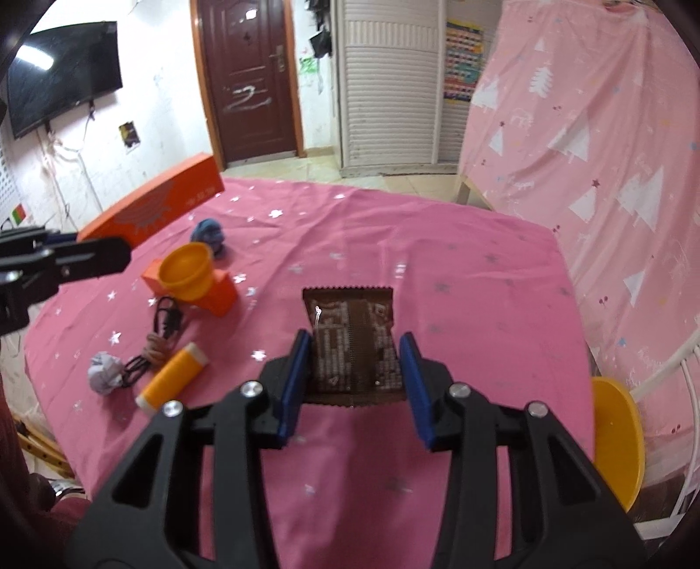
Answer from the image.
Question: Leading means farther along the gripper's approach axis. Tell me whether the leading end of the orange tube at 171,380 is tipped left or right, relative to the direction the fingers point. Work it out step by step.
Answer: Ends: right 202,351; left 141,410
Axis, left to right (right, down, forward): (0.56, -0.58, 0.59)
Fingers: (0.02, -0.29, 0.96)
Result: right

